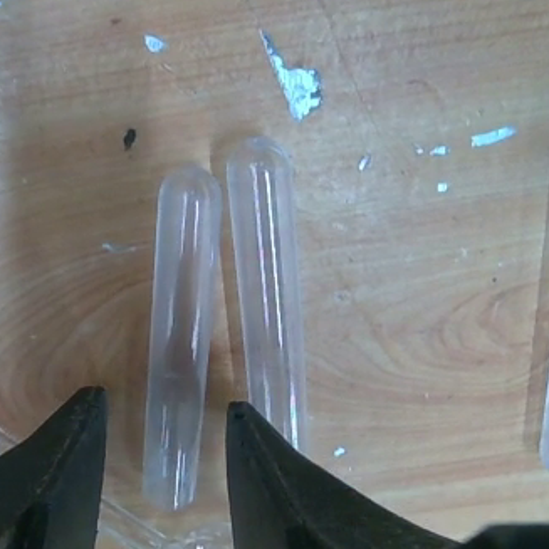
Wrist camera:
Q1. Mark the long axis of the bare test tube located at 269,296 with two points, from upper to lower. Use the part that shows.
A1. 256,137 and 280,451

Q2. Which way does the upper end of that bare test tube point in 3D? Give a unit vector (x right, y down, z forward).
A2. x=-0.07, y=-0.93, z=-0.35

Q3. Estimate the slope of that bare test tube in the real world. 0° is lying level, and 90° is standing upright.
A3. 0 degrees

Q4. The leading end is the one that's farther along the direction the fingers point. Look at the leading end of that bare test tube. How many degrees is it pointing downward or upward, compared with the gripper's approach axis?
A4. 65 degrees up

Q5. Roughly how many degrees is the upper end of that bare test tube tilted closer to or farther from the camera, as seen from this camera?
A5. 24 degrees closer

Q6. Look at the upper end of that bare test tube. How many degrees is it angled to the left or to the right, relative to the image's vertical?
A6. 4 degrees left

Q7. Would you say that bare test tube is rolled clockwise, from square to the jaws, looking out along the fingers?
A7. no

